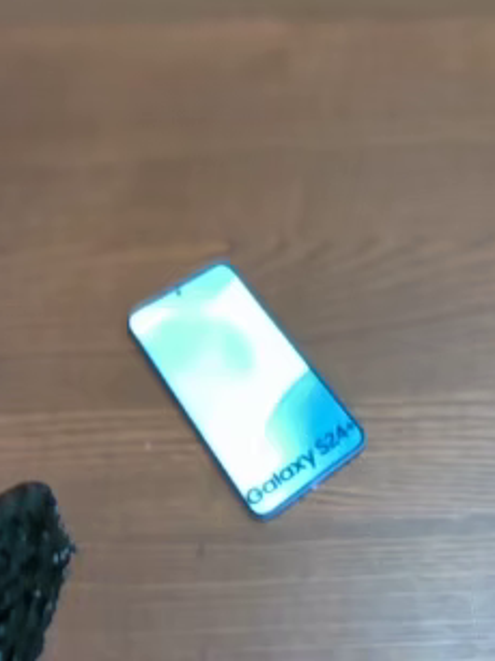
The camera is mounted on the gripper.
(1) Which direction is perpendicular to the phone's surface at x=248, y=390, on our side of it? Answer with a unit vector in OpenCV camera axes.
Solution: (-0.17, -0.49, -0.86)
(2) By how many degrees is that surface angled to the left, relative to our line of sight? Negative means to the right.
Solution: 11
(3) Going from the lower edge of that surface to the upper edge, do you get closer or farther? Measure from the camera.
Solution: farther
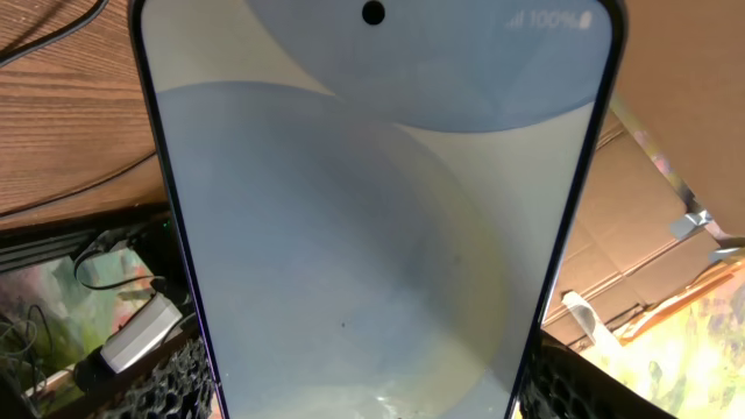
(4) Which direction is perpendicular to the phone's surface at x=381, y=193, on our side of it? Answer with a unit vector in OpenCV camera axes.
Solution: (-0.04, 0.42, -0.91)
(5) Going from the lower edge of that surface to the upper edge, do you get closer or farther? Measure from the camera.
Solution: closer
